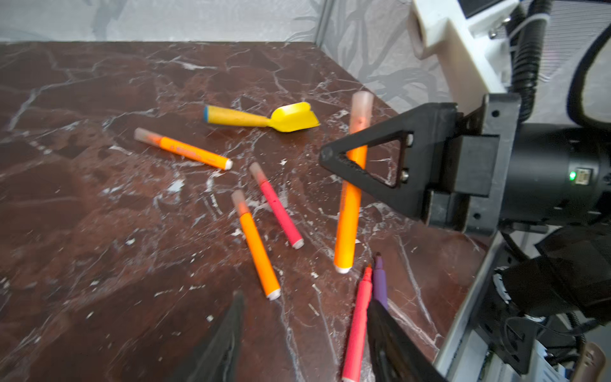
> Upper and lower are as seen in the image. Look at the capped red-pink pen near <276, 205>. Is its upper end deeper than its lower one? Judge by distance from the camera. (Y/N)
Y
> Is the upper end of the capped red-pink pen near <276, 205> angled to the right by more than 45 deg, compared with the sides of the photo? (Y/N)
N
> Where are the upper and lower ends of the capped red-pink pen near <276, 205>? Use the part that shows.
<252, 163> and <300, 247>
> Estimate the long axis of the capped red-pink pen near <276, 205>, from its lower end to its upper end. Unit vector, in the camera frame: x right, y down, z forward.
(-0.52, -0.74, 0.42)
